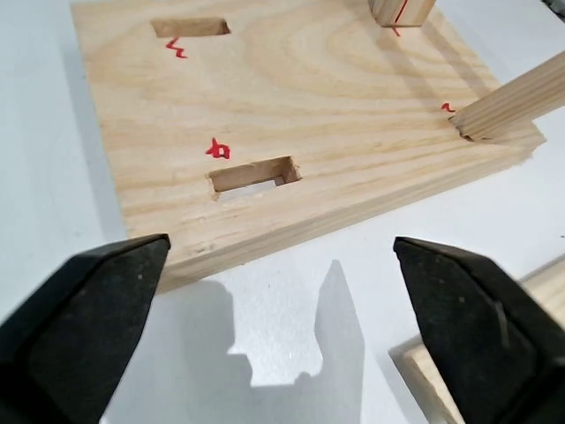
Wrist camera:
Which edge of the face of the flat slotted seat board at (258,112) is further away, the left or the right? right
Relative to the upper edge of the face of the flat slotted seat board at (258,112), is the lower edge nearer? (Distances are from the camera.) yes
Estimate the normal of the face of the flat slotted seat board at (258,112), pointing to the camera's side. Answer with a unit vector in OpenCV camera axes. (0.20, -0.41, -0.89)
